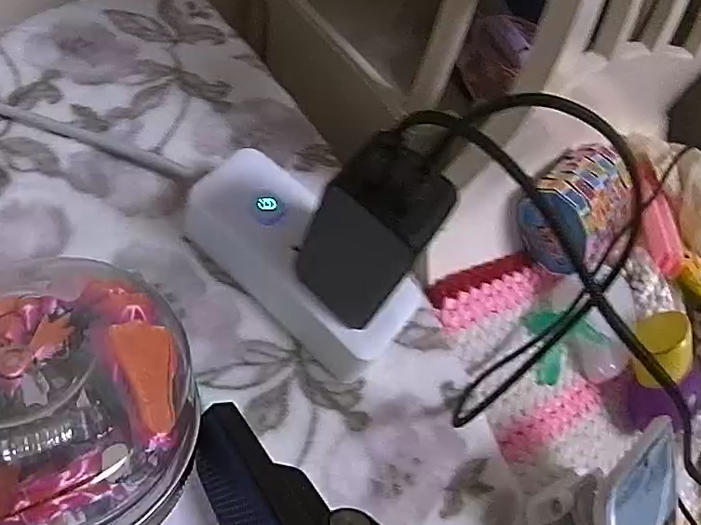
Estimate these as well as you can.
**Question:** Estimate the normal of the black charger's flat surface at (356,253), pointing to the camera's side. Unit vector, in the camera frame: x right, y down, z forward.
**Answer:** [-0.55, 0.60, -0.58]

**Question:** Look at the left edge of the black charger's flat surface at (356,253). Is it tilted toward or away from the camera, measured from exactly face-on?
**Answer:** away

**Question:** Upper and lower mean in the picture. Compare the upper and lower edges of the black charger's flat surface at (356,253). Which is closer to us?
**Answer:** upper

